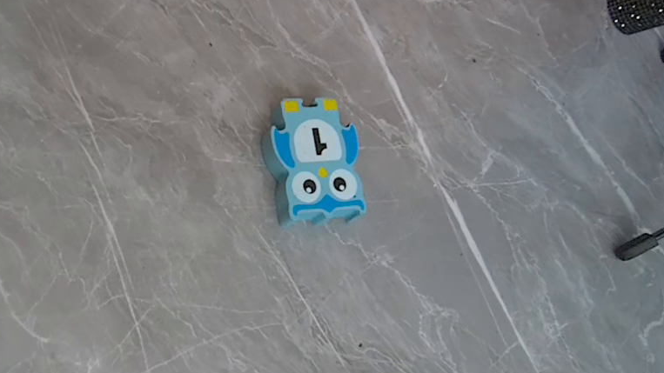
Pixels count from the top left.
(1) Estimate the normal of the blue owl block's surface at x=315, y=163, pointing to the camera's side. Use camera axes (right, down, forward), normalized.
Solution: x=0.38, y=-0.30, z=-0.87
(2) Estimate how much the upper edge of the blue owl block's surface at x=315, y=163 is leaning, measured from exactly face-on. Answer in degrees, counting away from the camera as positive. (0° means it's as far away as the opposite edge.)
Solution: 21
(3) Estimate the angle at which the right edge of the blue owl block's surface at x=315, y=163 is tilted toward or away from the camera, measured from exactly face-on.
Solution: away from the camera by 22°
